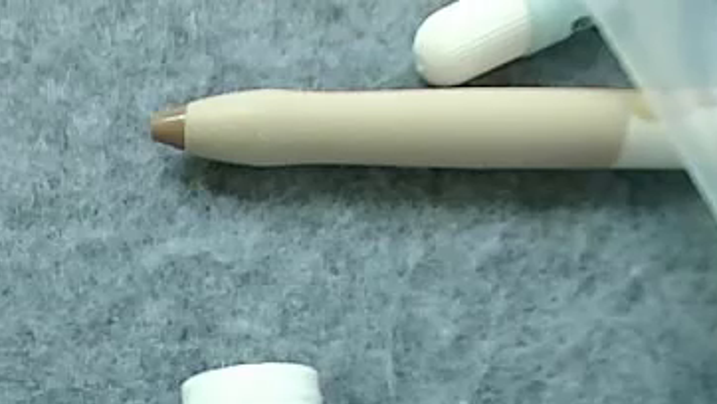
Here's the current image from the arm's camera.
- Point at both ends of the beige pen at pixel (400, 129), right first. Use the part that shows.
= (688, 132) and (151, 129)
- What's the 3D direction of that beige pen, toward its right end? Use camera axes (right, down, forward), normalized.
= [1.00, 0.06, 0.06]
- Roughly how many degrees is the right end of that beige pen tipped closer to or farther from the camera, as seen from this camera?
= 6° farther from the camera
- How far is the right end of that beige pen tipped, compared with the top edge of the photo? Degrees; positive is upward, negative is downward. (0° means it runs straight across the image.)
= 0
